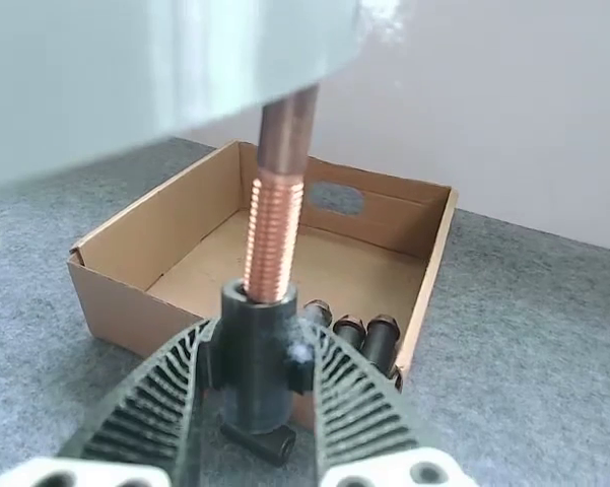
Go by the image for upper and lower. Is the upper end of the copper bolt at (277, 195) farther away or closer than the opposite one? closer
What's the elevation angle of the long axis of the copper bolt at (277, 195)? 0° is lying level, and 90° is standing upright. 84 deg
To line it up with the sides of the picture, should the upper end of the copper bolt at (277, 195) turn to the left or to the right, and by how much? turn it left by 7 deg
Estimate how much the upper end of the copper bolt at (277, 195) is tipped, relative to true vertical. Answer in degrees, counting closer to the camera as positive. -3
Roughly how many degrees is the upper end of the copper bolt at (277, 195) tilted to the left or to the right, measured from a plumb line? right by 5 deg
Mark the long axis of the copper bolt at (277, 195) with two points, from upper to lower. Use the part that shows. (290, 82) and (265, 302)
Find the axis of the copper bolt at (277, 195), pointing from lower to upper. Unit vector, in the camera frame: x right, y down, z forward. [0.13, -0.85, -0.51]
